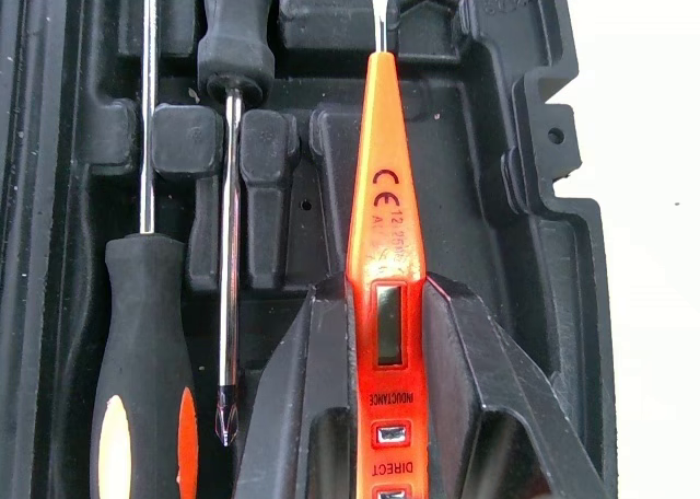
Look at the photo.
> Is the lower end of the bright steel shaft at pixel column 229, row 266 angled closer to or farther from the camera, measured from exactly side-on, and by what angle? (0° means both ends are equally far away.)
Closer to the camera by 8°
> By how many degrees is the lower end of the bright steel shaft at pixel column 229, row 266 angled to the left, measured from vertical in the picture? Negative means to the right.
1
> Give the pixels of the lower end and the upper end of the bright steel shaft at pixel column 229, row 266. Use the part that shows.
column 226, row 445 and column 234, row 88
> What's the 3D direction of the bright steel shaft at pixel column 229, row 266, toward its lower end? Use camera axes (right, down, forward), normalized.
x=0.01, y=0.99, z=-0.16
